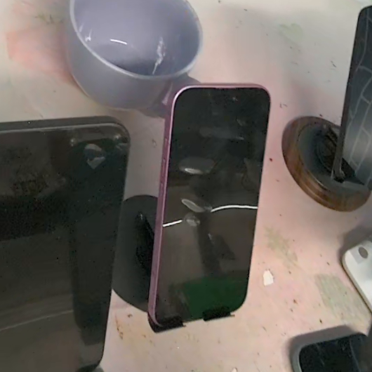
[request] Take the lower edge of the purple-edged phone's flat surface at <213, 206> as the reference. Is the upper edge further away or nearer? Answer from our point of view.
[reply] Nearer.
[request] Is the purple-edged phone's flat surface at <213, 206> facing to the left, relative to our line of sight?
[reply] No.
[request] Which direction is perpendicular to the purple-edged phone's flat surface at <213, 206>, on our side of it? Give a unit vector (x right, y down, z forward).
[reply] [0.47, 0.38, -0.80]
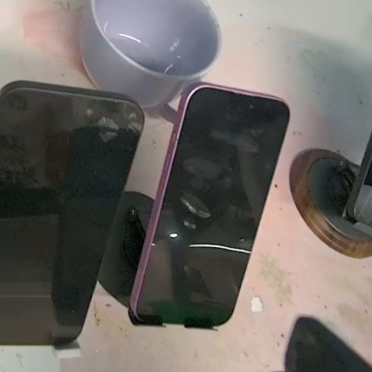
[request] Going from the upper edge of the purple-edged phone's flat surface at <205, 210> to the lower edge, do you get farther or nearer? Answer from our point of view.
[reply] Farther.
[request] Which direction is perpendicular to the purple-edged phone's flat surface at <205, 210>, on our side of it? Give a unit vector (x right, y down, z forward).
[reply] [0.43, 0.41, -0.80]
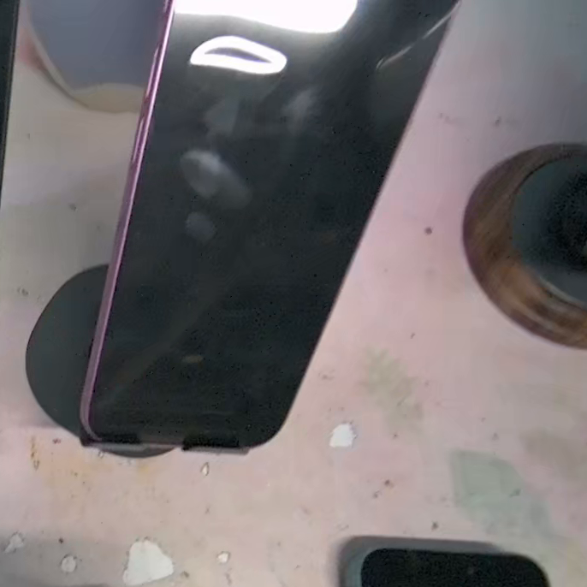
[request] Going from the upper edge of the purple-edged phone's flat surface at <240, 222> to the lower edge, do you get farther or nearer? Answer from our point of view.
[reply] Farther.
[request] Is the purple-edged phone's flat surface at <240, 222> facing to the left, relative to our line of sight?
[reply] No.
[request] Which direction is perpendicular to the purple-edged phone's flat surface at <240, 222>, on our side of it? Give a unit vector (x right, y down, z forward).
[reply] [0.46, 0.26, -0.85]
